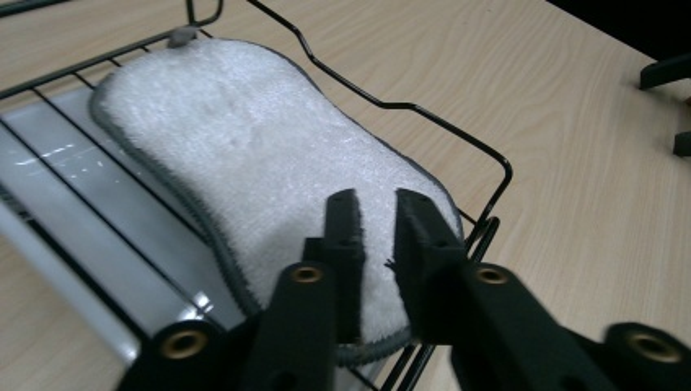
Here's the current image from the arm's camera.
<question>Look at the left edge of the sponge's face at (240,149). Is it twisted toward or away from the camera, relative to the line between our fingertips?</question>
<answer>toward</answer>
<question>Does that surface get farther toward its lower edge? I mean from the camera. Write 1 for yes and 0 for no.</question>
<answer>0</answer>
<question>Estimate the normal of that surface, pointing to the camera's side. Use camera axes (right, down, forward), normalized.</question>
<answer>[0.23, -0.53, -0.82]</answer>
